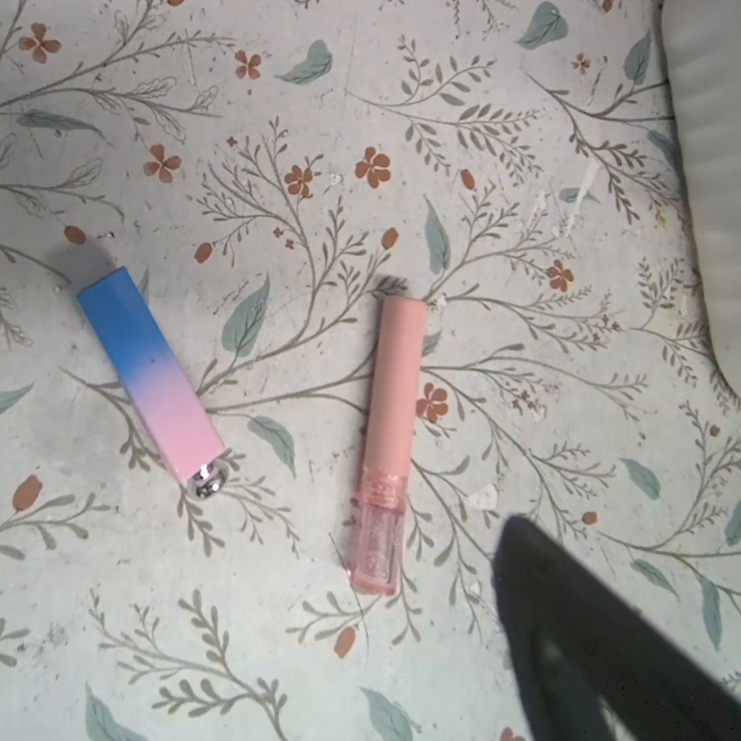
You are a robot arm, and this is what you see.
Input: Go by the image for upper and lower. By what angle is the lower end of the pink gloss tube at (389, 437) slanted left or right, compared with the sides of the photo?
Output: 7° left
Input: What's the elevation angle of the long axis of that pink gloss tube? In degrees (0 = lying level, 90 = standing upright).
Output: 4°
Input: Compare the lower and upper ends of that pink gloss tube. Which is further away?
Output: Lower
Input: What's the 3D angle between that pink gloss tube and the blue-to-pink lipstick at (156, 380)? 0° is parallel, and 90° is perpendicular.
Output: 40°
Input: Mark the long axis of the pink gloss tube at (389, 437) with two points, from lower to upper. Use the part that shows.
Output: (369, 595) and (406, 296)
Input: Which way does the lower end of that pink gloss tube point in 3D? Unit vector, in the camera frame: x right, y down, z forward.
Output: (-0.16, 0.98, 0.09)
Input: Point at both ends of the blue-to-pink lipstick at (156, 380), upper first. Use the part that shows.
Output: (100, 279) and (215, 489)
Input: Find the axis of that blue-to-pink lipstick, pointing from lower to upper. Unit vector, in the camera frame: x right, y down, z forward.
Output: (-0.45, -0.82, -0.35)
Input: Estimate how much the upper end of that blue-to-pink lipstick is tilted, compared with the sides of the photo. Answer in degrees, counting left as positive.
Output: 29
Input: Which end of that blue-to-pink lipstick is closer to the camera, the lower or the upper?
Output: Upper
